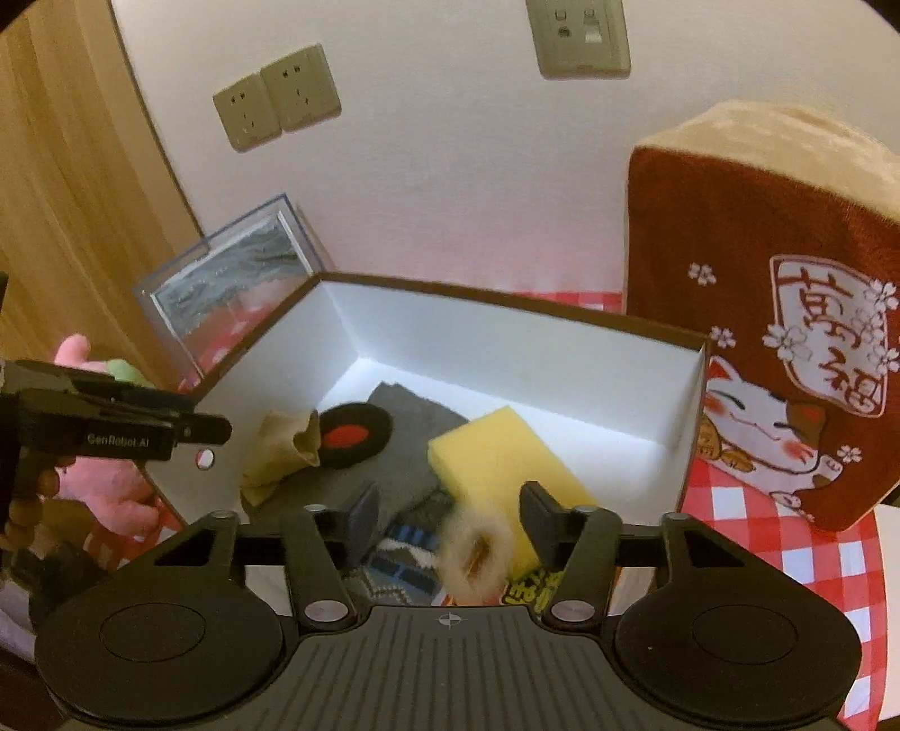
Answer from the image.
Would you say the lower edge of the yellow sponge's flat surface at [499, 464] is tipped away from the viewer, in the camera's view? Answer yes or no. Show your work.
Normal (right, down, forward): [-0.05, -0.71, -0.71]
Result: no

